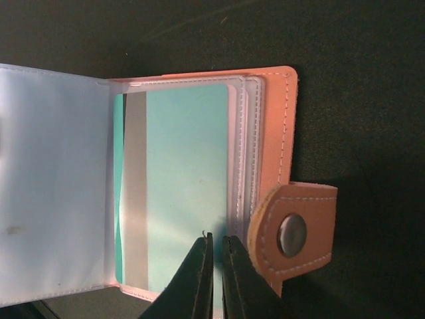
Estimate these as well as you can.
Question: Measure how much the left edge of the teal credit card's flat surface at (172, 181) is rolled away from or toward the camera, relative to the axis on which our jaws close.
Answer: away by 23°

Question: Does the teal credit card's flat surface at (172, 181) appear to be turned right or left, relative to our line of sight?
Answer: left

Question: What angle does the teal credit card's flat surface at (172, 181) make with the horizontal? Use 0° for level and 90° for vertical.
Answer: 6°

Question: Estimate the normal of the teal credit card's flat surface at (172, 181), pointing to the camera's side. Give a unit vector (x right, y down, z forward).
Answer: (-0.40, 0.01, -0.92)

